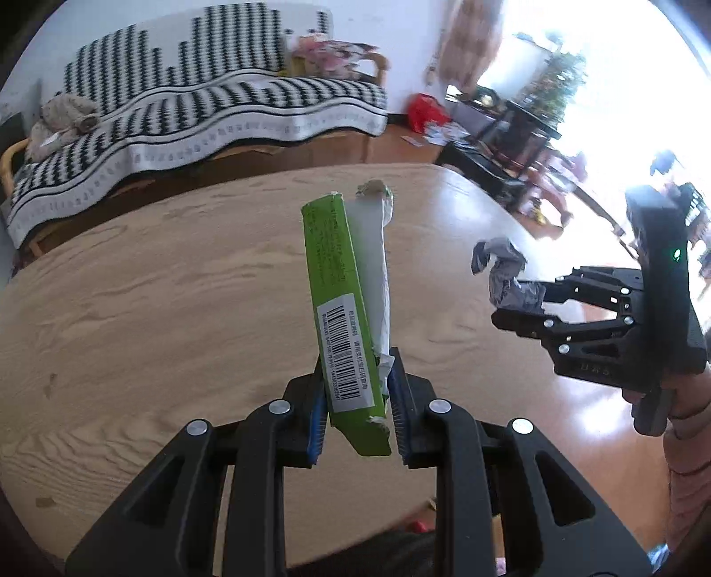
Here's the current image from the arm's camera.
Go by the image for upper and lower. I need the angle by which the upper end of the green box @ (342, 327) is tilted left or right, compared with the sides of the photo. 9 degrees left
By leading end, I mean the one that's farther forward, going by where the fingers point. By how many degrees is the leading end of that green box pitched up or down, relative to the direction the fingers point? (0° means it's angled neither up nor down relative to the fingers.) 50 degrees up
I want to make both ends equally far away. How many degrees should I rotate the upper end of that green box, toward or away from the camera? turn it 21 degrees toward the camera
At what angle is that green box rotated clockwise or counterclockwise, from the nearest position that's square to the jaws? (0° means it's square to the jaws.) 13 degrees counterclockwise
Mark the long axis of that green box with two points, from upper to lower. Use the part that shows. (322, 194) and (366, 459)
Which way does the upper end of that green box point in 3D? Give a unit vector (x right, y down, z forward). (-0.17, -0.90, 0.41)
